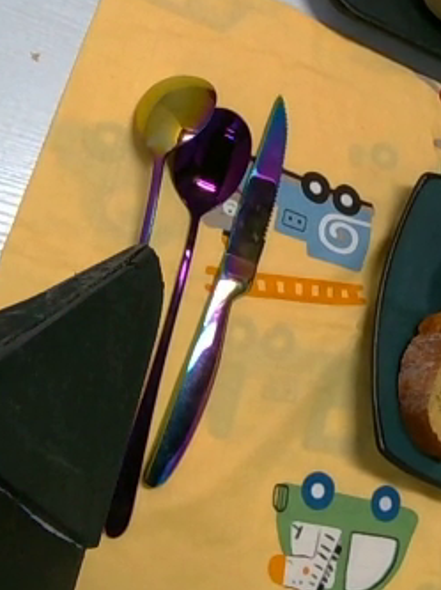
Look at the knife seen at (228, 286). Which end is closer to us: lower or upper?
lower
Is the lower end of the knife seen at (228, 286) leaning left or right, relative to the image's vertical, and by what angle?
19° left
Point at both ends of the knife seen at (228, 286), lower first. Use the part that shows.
(159, 489) and (292, 102)
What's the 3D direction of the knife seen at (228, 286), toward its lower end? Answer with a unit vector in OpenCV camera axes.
x=-0.31, y=0.92, z=-0.23
